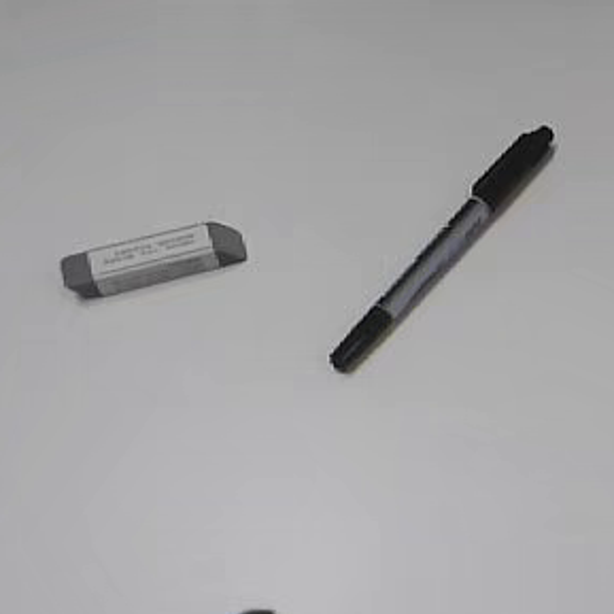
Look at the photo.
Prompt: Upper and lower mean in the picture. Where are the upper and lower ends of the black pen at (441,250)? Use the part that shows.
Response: (548,127) and (337,369)

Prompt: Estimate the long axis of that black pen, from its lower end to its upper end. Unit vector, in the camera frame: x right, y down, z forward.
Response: x=0.63, y=-0.69, z=0.36

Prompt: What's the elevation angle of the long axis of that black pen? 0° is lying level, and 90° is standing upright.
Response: 1°

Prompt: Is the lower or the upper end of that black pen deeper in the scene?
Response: upper

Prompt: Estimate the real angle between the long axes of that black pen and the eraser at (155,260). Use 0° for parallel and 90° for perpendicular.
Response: 36°

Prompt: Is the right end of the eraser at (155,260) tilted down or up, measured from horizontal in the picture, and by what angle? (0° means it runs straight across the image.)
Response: up by 15°

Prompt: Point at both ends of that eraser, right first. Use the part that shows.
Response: (241,237) and (65,284)

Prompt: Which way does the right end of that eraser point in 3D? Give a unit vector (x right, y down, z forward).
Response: x=0.95, y=-0.30, z=0.02

